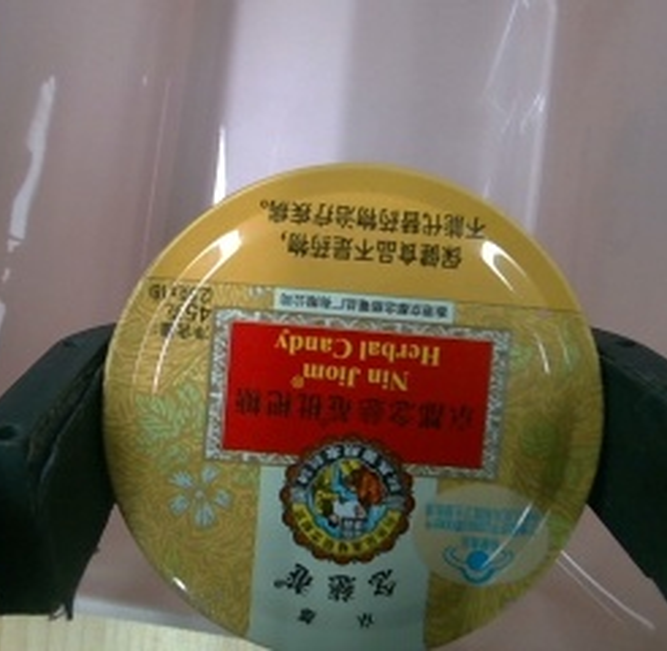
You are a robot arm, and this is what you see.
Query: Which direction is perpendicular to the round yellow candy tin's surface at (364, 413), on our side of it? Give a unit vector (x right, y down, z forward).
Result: [0.07, 0.01, -1.00]
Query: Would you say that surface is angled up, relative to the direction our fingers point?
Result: Yes
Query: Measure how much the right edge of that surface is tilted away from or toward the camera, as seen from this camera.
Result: Away by 7 degrees
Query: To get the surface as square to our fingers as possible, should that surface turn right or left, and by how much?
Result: Turn it right by 2 degrees
